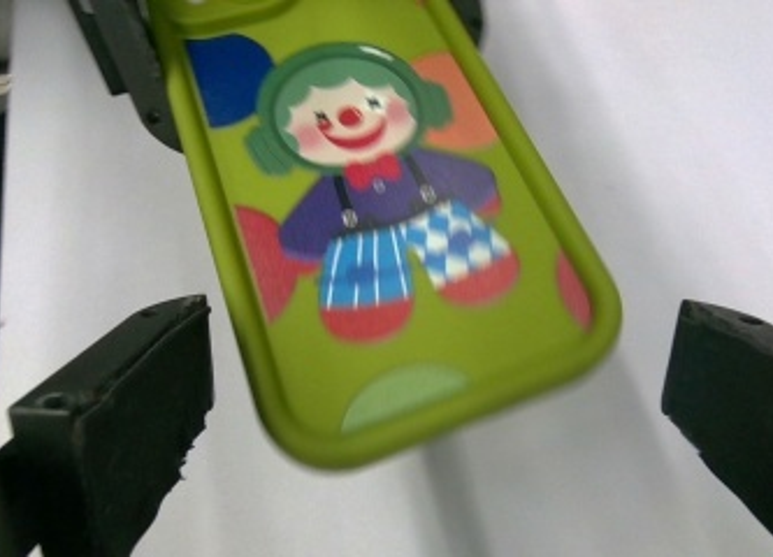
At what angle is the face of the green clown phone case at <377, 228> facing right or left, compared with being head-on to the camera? 1 deg right.
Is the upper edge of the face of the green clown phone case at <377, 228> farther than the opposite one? Yes.
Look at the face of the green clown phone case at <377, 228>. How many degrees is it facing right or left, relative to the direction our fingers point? 2 deg right.
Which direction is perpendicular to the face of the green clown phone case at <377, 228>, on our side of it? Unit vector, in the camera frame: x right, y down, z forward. (0.04, -0.35, -0.94)
